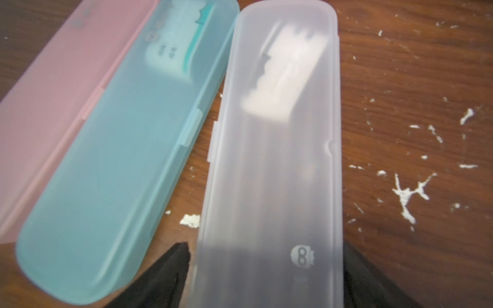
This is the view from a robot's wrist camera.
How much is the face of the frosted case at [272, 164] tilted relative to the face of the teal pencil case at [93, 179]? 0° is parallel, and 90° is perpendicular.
2 degrees
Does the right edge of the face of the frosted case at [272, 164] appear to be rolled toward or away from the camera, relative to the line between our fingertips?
toward
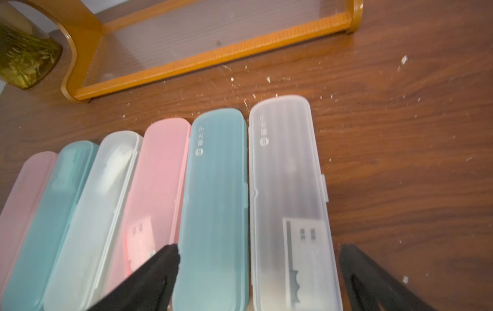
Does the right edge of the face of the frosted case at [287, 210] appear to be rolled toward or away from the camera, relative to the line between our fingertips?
toward
